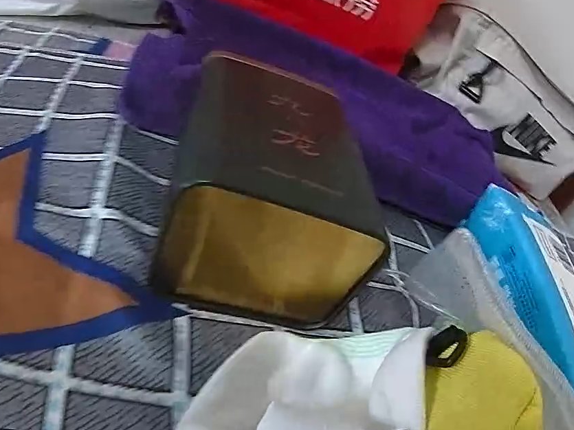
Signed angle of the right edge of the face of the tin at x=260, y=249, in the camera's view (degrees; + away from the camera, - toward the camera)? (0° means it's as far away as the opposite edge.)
1
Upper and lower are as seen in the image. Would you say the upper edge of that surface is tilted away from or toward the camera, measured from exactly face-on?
toward
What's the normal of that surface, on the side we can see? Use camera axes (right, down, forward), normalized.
(0.05, 0.68, -0.74)
